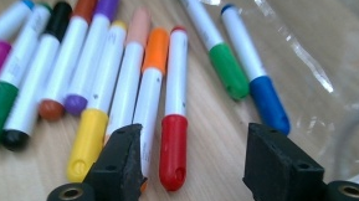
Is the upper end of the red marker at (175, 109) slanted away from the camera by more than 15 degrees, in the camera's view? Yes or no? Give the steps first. Ends: upper (181, 26); lower (170, 190)
Axis, lower to upper (right, down, forward): (0.05, -0.80, 0.60)
Result: yes
